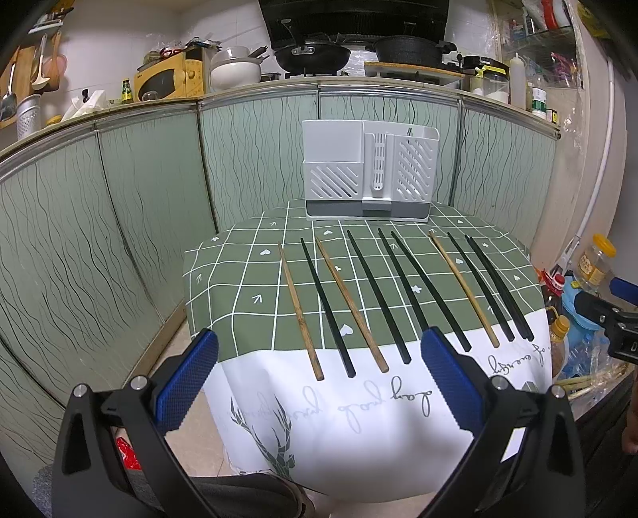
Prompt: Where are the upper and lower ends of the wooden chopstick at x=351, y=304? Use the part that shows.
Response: x=315, y=236 and x=386, y=372

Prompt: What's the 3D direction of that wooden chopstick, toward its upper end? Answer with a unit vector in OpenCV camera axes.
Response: x=-0.27, y=-0.57, z=0.78

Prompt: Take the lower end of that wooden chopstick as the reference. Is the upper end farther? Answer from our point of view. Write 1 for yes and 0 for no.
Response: 1

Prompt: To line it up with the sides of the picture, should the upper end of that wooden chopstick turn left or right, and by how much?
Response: Turn it 28° right

